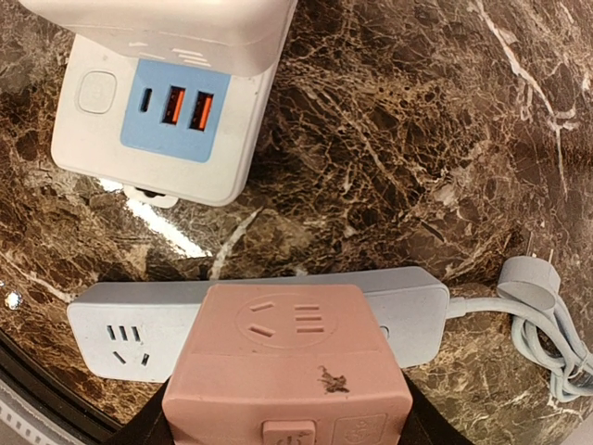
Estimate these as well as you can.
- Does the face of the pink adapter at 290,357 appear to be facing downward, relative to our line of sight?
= no
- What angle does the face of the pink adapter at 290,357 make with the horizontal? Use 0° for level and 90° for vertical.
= 87°
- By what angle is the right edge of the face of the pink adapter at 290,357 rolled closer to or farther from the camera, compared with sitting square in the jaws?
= farther by 2°
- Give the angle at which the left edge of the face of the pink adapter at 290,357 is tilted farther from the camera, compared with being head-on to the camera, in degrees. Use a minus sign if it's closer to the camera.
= -2
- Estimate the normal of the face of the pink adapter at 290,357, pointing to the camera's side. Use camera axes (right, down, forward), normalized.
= [0.03, -0.95, -0.31]
